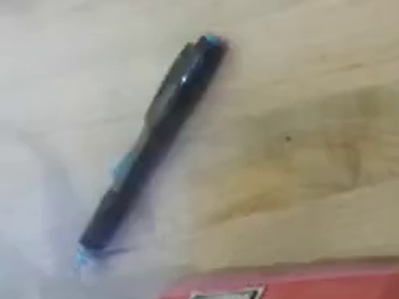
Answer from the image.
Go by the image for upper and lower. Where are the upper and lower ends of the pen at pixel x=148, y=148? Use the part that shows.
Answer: x=212, y=34 and x=81, y=266
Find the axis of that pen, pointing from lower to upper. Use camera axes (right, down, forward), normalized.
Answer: x=0.47, y=-0.84, z=-0.29
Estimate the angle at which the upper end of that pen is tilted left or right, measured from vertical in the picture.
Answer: Right by 30 degrees.
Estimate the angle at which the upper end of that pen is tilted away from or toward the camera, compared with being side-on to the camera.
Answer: Toward the camera by 19 degrees.
